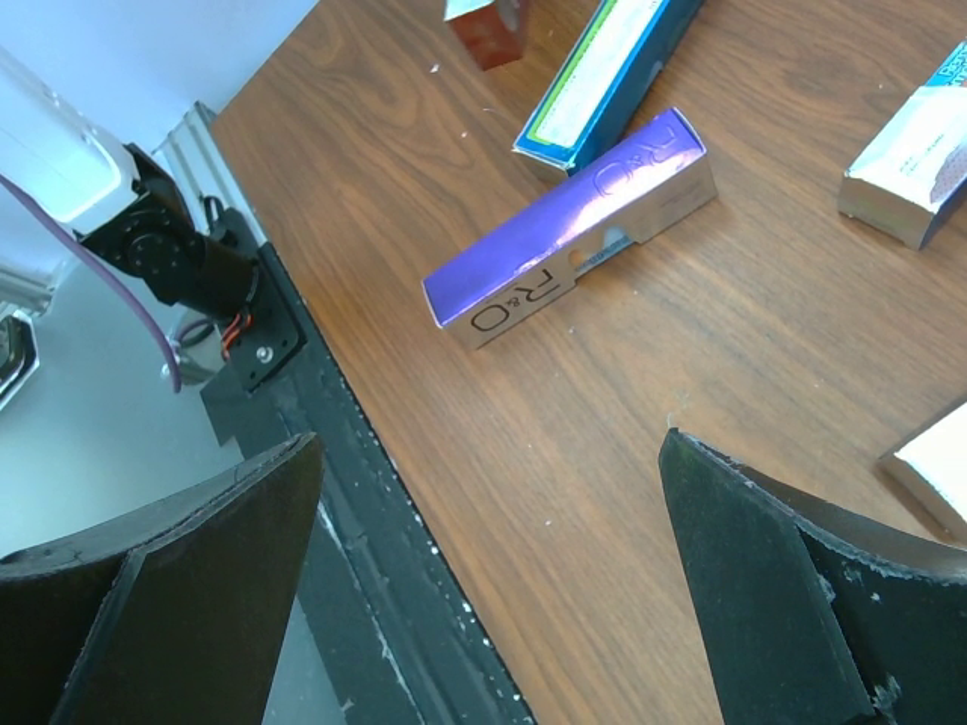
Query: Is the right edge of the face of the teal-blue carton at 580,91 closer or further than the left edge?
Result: closer
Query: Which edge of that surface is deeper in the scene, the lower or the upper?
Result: upper
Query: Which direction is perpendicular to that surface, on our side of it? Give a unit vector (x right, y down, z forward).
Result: [-0.46, -0.27, -0.85]
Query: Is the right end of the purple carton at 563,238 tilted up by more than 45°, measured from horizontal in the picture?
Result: no
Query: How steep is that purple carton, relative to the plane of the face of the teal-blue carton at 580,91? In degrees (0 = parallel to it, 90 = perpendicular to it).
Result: 1°
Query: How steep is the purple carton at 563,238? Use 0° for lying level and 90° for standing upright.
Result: 2°
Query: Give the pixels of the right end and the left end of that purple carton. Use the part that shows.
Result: 699,139 and 441,329
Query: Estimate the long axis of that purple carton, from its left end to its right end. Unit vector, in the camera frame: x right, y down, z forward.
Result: [0.78, -0.55, -0.29]
